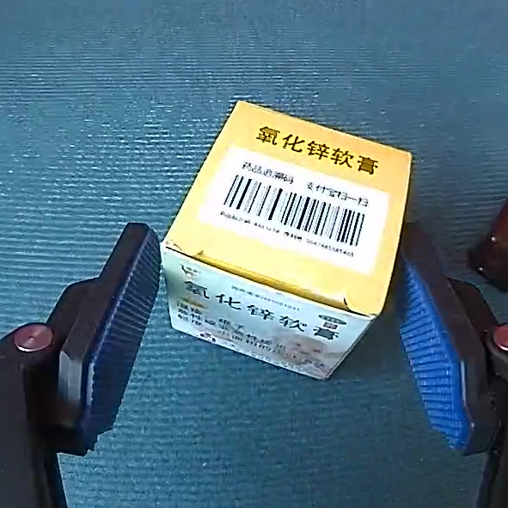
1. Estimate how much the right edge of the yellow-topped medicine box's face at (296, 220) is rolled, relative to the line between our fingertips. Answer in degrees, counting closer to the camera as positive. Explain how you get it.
Normal (right, down, forward): x=0.06, y=-0.39, z=-0.92
Line between the fingertips: x=1.00, y=0.01, z=-0.01
Result: -4
